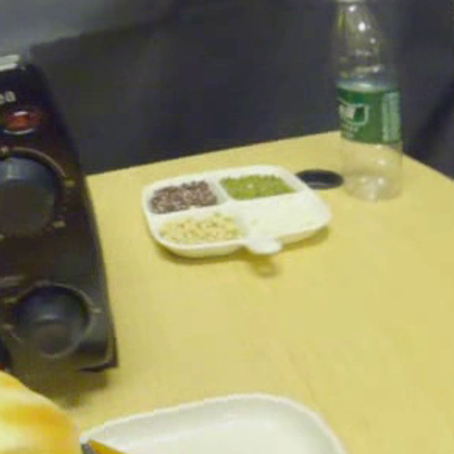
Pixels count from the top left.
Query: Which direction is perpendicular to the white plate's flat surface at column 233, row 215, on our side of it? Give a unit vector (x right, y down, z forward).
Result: x=-0.05, y=-0.87, z=-0.49
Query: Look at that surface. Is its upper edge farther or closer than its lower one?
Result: Farther
